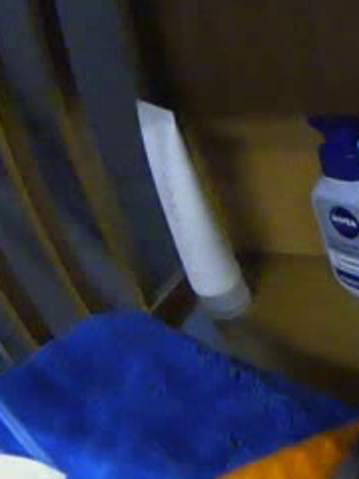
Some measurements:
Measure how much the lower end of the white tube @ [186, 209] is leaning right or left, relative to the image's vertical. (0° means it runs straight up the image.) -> right by 21 degrees
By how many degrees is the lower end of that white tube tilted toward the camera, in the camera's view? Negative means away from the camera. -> -27
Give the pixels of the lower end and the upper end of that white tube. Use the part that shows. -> [233, 317] and [149, 99]
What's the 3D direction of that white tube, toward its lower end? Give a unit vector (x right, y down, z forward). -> (0.32, 0.82, 0.48)
